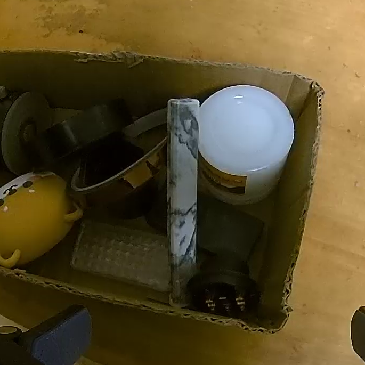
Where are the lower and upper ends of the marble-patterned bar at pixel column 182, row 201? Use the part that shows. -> column 184, row 304 and column 182, row 98
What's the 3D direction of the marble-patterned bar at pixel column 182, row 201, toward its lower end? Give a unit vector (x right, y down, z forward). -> (0.01, 0.96, 0.29)
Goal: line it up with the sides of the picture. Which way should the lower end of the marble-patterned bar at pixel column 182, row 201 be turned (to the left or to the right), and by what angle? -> turn it to the left by 1 degree
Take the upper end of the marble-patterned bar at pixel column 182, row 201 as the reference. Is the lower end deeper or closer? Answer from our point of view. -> deeper
